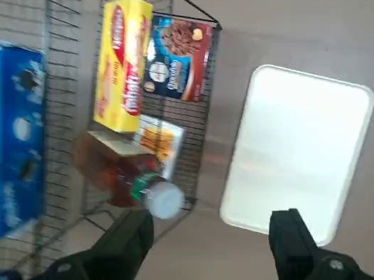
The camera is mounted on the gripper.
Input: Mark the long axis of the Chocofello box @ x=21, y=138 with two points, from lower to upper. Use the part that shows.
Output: x=16, y=233 and x=25, y=46
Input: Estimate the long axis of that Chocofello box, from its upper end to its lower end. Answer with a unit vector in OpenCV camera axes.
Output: x=-0.13, y=0.97, z=0.21
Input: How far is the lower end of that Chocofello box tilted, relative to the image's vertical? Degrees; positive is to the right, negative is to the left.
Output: -3
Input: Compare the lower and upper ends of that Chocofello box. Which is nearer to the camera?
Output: the upper end
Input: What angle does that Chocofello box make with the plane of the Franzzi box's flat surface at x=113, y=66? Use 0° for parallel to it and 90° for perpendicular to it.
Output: 0°
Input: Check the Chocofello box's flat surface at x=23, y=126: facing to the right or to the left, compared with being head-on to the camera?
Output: to the right
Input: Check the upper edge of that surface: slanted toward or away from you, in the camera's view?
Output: toward me
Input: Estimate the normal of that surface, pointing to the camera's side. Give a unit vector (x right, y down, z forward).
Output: x=0.92, y=0.20, z=-0.35
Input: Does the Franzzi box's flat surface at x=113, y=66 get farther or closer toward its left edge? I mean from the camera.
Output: farther
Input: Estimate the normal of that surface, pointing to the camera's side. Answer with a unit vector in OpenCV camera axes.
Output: x=-0.76, y=0.04, z=-0.65
